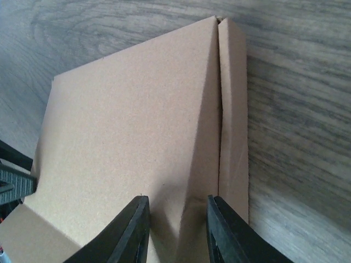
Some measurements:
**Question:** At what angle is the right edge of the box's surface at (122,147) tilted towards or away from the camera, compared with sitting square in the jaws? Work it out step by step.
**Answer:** Normal (right, down, forward): [-0.61, -0.25, -0.75]
Line between the fingertips: [1.00, 0.00, -0.01]
Result: towards by 37°

